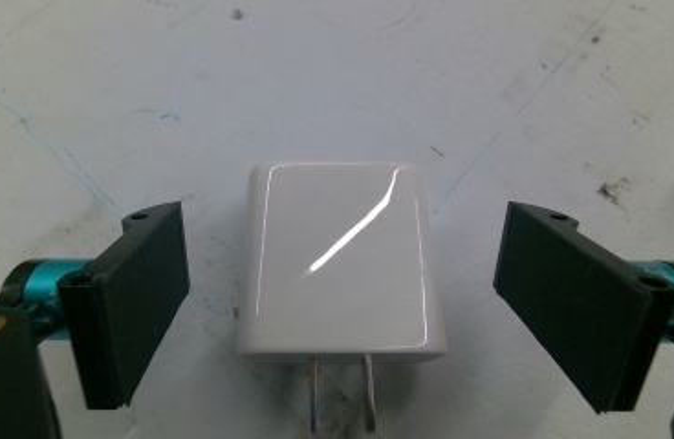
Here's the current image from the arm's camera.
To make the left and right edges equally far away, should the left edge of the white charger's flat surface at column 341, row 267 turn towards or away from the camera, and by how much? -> turn it away from the camera by 4 degrees
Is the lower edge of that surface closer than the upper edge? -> yes
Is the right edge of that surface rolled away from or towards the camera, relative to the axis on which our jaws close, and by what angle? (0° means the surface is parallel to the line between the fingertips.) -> 0 degrees
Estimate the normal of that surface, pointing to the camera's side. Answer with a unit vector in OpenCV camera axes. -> x=0.06, y=-0.43, z=-0.90
